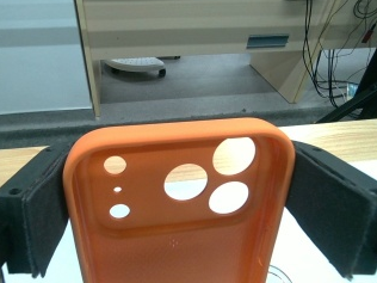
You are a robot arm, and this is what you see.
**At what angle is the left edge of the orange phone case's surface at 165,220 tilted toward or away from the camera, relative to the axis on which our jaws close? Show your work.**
Normal (right, down, forward): x=0.21, y=0.44, z=-0.87
Line between the fingertips: x=0.99, y=0.00, z=0.14
Result: 5° toward the camera.

